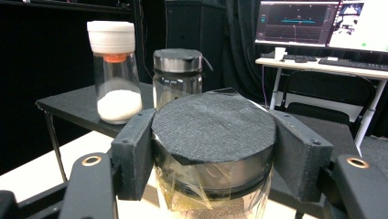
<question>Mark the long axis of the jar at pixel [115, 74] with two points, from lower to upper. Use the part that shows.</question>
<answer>[121, 123] and [108, 21]</answer>
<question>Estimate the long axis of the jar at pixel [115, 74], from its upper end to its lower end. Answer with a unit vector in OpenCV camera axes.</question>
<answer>x=-0.01, y=0.94, z=0.35</answer>
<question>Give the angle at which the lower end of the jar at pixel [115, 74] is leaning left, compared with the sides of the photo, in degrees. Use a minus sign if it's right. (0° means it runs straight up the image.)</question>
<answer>-7</answer>
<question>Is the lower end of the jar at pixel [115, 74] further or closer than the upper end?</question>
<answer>Further.</answer>
